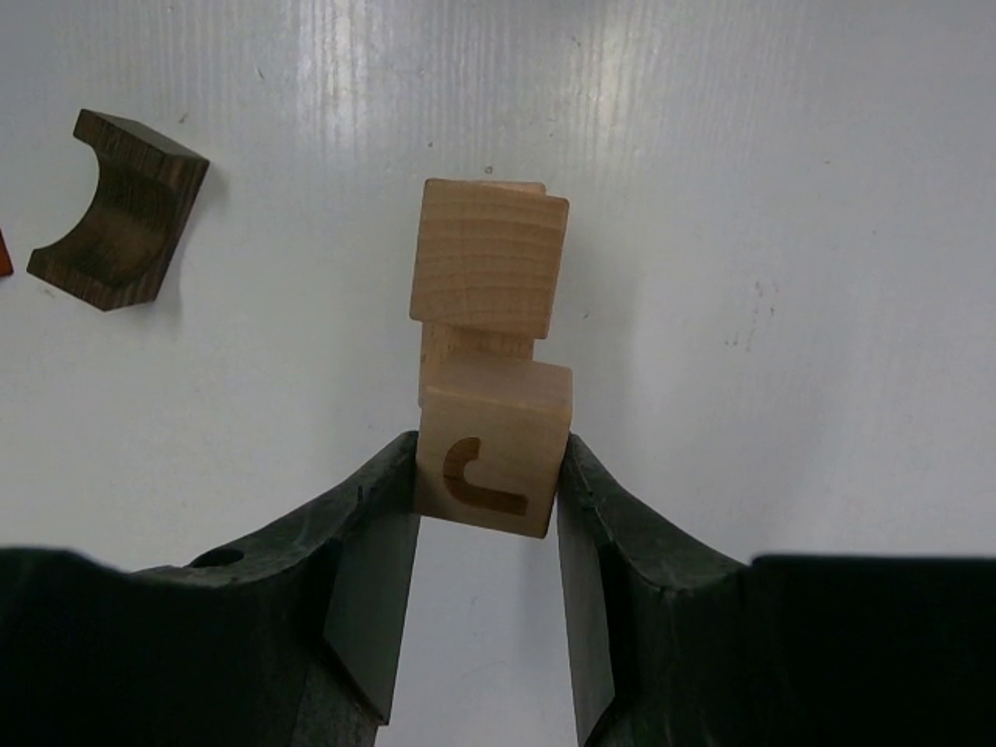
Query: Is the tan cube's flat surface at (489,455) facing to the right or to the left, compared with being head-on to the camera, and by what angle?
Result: left by 6 degrees
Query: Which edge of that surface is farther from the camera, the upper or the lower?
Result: lower
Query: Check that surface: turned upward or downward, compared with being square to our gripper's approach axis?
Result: up
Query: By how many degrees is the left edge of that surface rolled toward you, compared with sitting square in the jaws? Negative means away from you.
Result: -3
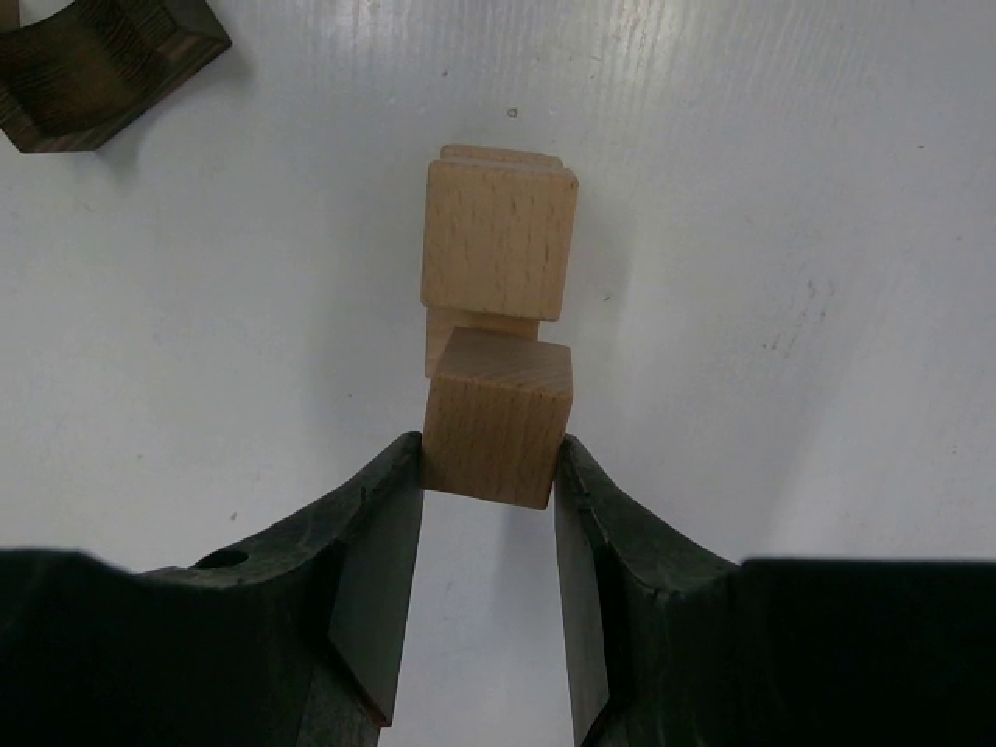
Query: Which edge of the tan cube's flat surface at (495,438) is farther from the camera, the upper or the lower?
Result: lower
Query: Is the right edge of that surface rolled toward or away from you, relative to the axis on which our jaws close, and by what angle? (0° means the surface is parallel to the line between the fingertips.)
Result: toward by 3 degrees
